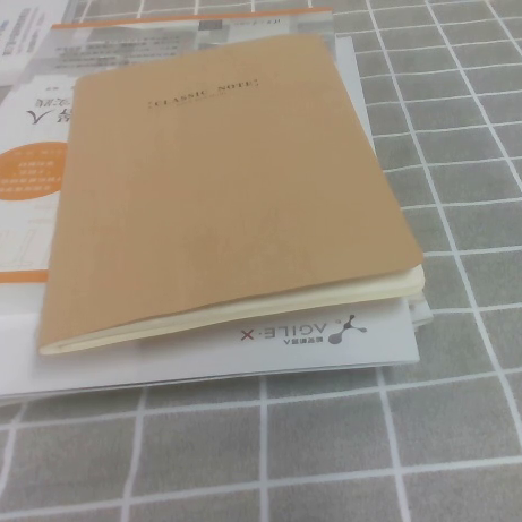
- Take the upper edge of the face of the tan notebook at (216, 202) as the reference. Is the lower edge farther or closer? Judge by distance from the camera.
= Closer.
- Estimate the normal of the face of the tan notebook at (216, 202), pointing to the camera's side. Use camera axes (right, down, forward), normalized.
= (-0.18, -0.73, -0.66)
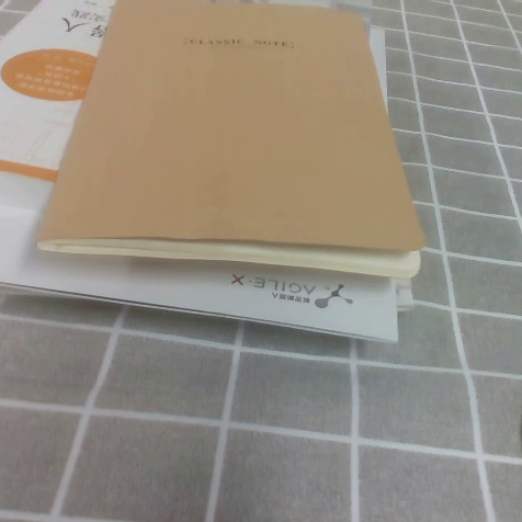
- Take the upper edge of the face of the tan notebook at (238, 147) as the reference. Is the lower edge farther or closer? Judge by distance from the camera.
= Closer.
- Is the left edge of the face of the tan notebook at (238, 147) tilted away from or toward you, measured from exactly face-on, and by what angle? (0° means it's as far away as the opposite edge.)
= 2 degrees toward.
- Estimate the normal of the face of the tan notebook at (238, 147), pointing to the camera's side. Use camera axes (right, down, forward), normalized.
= (0.03, -0.72, -0.69)
